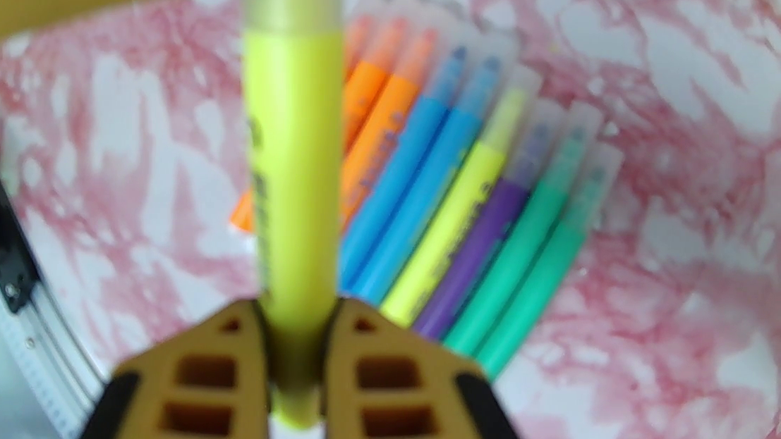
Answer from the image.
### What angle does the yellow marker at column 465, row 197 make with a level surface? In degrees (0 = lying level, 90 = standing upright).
2°

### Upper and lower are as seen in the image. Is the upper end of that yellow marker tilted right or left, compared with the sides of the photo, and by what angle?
right by 29°

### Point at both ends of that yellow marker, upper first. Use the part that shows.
column 528, row 69 and column 390, row 320

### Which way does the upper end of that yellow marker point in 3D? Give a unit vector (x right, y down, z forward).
(0.48, -0.86, -0.15)

